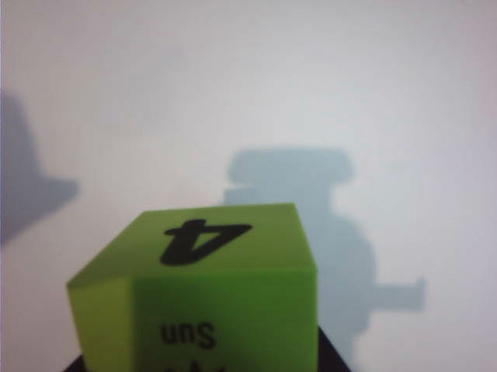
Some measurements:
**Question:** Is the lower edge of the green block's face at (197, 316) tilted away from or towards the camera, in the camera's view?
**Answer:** away

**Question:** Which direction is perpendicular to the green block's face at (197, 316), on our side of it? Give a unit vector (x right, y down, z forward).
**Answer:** [0.05, 0.23, -0.97]

